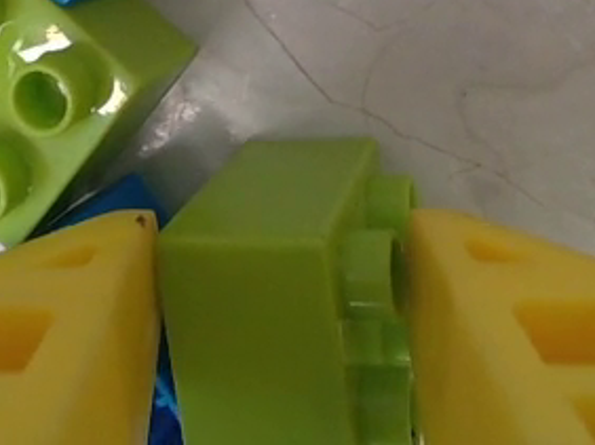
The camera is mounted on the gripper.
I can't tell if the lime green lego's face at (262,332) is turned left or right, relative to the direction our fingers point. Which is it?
Left
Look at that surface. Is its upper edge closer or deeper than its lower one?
Closer
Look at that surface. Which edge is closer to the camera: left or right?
Right
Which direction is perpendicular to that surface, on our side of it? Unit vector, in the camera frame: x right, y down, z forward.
x=-0.23, y=0.48, z=-0.85
